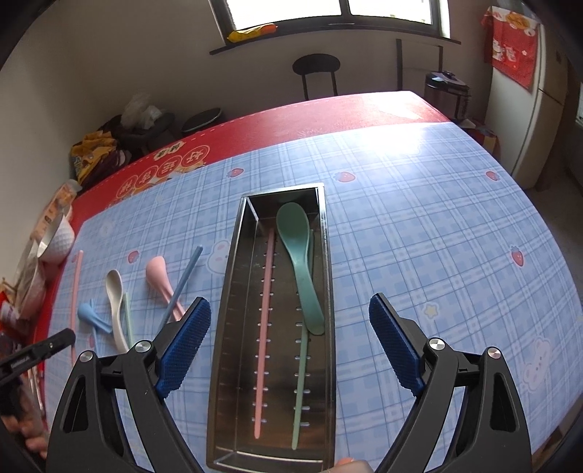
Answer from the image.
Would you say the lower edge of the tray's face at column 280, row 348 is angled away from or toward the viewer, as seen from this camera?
Toward the viewer

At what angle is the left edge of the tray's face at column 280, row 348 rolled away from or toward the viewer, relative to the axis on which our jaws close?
11 degrees away from the viewer

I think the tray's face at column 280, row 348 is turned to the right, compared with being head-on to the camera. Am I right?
Nope

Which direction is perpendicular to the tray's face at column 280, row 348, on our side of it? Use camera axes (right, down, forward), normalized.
[-0.17, -0.58, -0.79]

